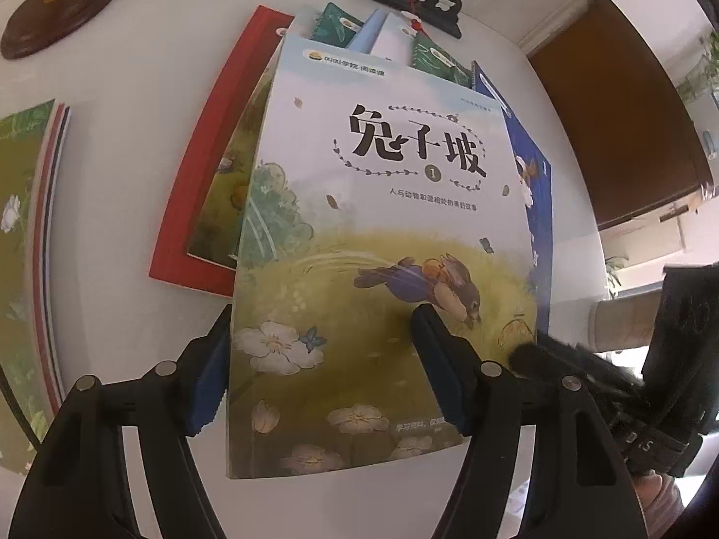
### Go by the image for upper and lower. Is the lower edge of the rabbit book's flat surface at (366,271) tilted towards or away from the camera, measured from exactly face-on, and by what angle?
12° towards the camera

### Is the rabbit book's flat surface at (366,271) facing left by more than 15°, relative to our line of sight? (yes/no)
No

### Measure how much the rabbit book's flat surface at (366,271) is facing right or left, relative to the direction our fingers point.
18° right

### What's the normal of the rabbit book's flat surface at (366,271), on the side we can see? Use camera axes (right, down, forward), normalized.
x=0.37, y=-0.20, z=-0.91

